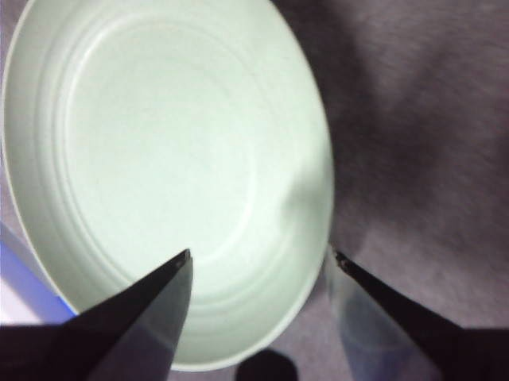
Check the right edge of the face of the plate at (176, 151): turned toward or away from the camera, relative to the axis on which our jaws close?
Toward
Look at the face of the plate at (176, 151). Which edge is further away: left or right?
Left
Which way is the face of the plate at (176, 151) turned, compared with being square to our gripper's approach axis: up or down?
Up
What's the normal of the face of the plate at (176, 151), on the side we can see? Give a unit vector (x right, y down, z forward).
[-0.47, 0.18, -0.86]
